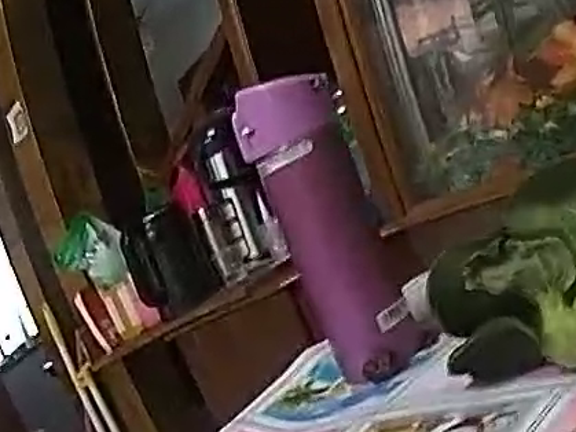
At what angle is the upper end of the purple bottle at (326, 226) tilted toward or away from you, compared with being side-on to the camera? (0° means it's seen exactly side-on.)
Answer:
4° toward
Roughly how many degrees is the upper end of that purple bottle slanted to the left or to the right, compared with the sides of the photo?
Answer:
21° left
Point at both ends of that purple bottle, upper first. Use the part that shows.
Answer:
(271, 74) and (390, 376)
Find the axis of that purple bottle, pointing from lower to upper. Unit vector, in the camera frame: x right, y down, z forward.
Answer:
(-0.42, -0.91, -0.04)
